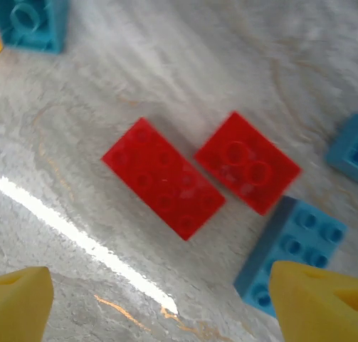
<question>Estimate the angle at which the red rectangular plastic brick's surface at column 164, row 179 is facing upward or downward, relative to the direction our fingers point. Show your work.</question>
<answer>Normal (right, down, forward): (0.05, 0.07, -1.00)
Fingers: (-0.07, -0.43, 0.90)
Result: 21 deg upward</answer>
